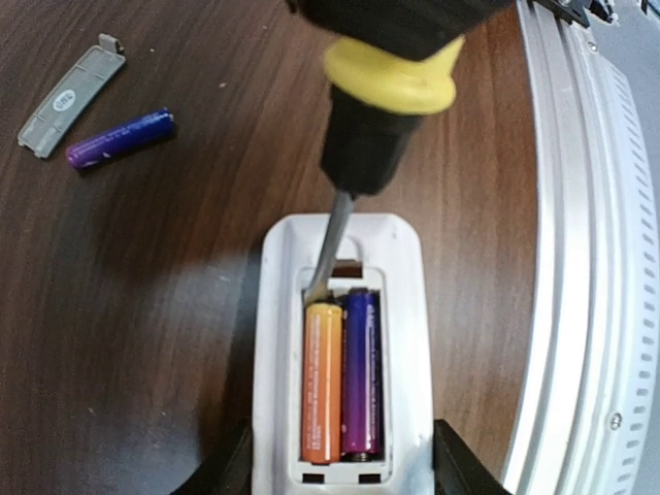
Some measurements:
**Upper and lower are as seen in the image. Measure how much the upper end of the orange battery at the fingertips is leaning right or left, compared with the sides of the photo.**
1 degree right

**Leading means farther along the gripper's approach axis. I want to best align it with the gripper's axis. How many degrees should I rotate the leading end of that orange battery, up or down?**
turn it 42 degrees down

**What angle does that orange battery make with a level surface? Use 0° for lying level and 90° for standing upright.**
12 degrees

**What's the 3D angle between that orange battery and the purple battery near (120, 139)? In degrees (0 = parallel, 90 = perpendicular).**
62 degrees

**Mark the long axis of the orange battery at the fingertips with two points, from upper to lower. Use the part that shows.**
(324, 303) and (321, 463)

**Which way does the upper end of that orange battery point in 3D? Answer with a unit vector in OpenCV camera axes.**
x=0.02, y=-0.91, z=0.42

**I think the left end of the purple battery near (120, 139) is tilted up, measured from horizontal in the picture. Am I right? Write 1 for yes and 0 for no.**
0

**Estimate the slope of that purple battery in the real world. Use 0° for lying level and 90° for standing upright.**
2 degrees

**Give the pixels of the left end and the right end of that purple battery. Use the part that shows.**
(68, 162) and (173, 119)

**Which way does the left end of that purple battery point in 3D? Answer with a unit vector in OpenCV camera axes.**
x=-0.89, y=0.36, z=-0.30

